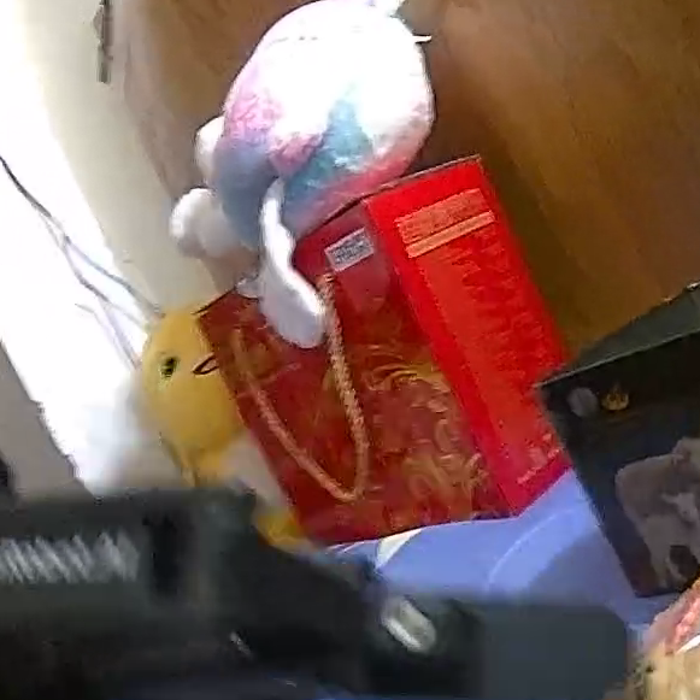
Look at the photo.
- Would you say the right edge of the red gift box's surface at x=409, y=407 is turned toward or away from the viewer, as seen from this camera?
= Toward the viewer
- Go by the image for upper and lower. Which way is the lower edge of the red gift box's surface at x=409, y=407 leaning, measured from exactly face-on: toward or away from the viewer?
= Away from the viewer
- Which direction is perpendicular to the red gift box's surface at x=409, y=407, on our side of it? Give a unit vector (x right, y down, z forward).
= [-0.67, 0.36, -0.65]
